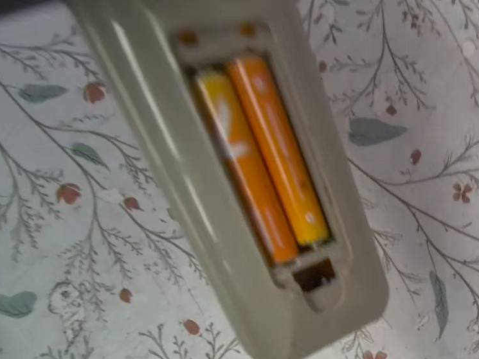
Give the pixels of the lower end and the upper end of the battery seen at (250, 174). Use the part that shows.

(286, 262) and (207, 68)

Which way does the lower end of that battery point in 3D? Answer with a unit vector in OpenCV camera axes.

[0.34, 0.94, -0.09]

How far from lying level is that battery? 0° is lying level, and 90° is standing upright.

31 deg

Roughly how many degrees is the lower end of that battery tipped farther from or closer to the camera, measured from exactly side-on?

Closer to the camera by 5 deg

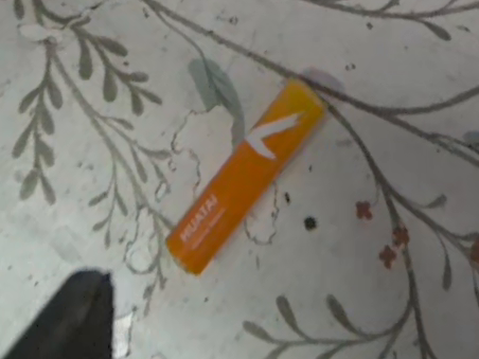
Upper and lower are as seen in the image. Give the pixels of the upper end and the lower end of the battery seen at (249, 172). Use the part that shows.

(313, 89) and (179, 262)

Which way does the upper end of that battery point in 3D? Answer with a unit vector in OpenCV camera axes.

[0.65, -0.75, -0.16]

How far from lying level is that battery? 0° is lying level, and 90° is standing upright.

1 deg

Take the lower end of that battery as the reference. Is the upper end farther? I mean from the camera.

No

